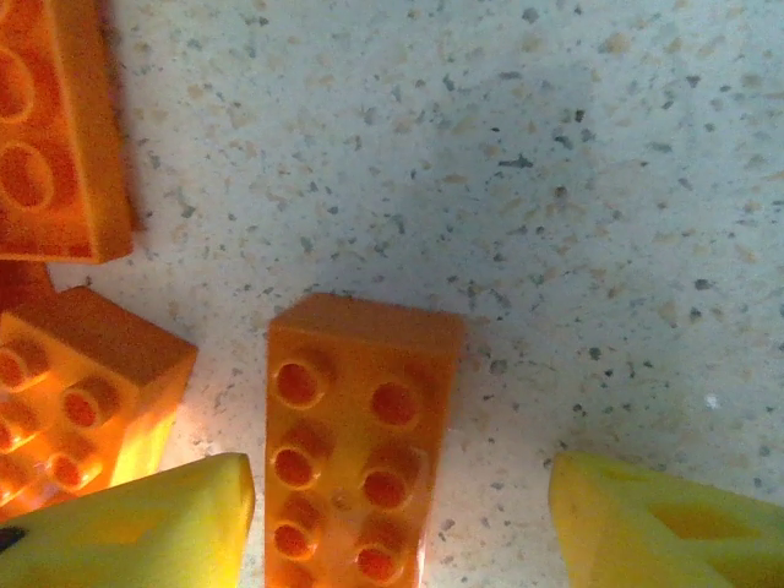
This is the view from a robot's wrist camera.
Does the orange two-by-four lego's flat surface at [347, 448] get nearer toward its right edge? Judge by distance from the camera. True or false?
True.

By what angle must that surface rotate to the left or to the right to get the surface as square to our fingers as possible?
Turn it to the right by 11°.

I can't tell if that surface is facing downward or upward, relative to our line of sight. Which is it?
Downward.

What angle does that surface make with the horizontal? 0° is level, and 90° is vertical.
1°.

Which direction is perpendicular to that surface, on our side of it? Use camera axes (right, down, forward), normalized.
x=-0.20, y=0.29, z=-0.94

